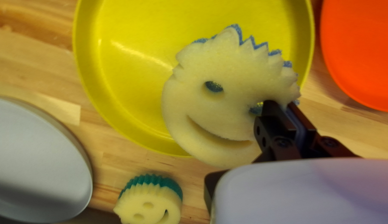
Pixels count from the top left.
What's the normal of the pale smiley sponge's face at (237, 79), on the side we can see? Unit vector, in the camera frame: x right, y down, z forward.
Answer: [-0.18, 0.53, -0.83]
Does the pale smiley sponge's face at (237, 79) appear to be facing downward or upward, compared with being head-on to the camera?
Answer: down
